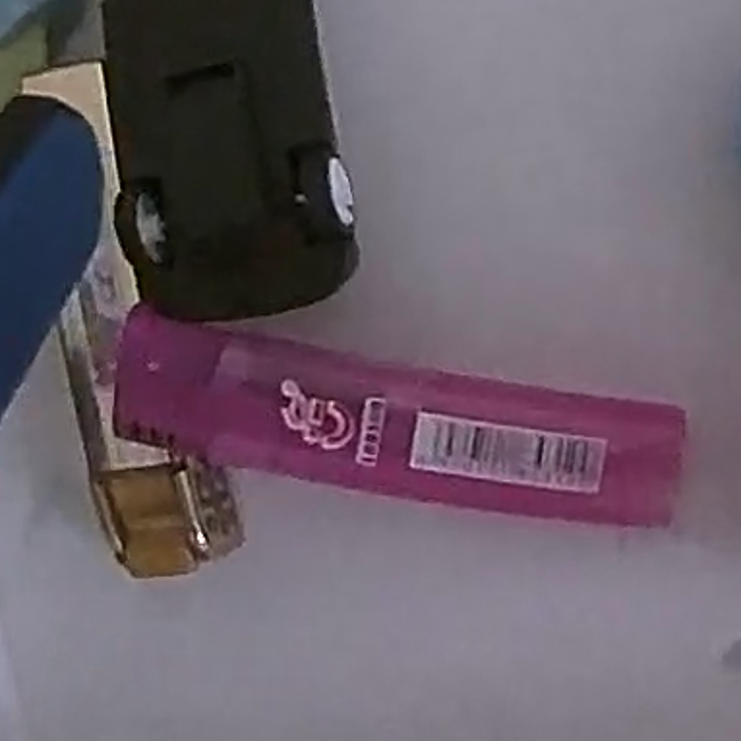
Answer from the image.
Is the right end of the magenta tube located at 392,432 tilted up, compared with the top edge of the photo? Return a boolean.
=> false
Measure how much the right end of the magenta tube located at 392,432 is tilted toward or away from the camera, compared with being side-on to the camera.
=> away by 2 degrees
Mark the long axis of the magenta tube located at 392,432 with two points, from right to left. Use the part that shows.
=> 683,469 and 106,368
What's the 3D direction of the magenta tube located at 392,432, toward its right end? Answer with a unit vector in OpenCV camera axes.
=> x=0.98, y=0.18, z=0.02
